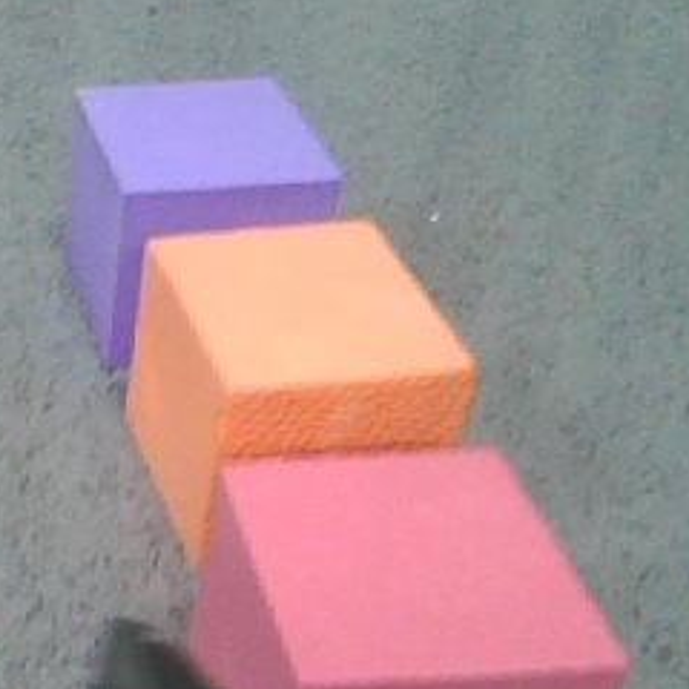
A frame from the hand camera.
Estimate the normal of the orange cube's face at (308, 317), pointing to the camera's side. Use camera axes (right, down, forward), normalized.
x=0.16, y=-0.81, z=-0.57
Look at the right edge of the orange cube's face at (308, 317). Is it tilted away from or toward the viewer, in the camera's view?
away
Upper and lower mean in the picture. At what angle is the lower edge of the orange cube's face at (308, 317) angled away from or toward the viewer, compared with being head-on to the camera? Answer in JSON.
{"direction": "toward", "degrees": 56}
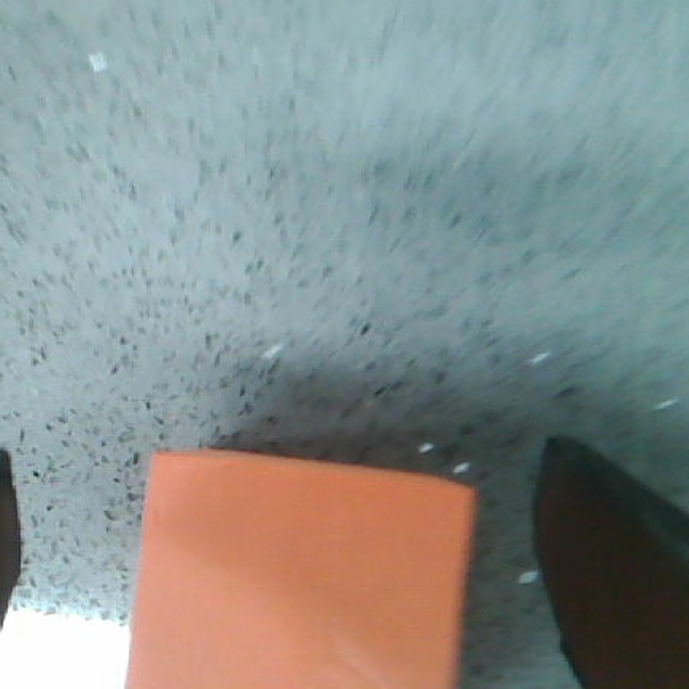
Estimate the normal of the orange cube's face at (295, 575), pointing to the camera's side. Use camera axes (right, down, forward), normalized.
x=0.03, y=-0.11, z=-0.99
